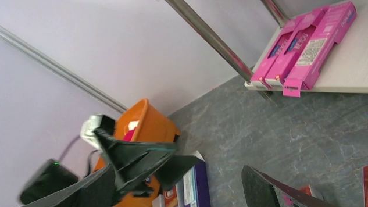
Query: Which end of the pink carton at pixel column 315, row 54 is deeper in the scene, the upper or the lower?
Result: The upper end
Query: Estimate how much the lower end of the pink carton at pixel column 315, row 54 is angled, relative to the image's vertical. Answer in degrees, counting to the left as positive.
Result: 31
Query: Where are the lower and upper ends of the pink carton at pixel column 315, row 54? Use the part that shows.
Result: column 290, row 98 and column 348, row 0
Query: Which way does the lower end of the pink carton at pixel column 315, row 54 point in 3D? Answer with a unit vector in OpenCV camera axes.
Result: (-0.52, 0.84, -0.17)
